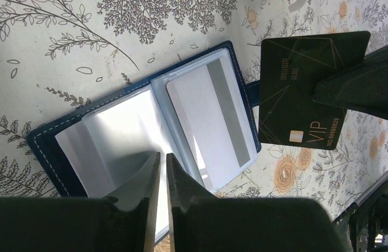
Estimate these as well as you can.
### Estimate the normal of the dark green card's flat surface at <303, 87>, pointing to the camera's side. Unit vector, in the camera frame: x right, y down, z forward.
(-0.31, 0.55, -0.78)

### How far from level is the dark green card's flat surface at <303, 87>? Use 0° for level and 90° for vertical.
63°.

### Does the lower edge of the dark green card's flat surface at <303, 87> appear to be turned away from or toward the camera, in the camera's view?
Away from the camera.

